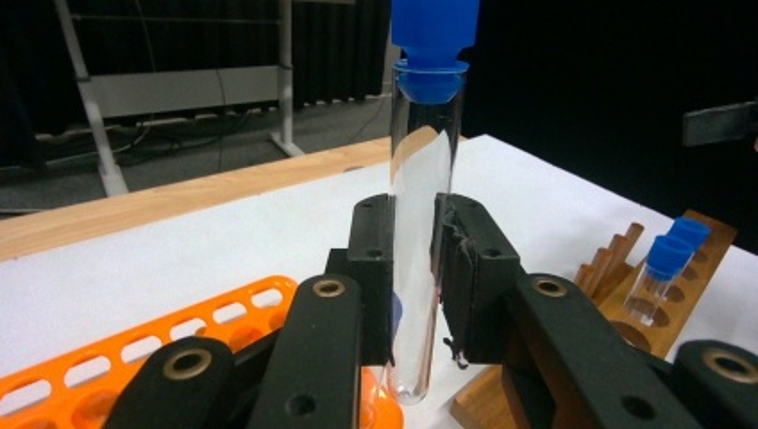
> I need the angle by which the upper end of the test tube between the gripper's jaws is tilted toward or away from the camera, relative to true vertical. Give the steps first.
Ends: upper x=425, y=60; lower x=409, y=405
Axis, lower to upper (right, down, forward): (-0.01, -0.88, -0.47)
Up: (0.11, -0.84, -0.54)
Result: away from the camera by 3 degrees
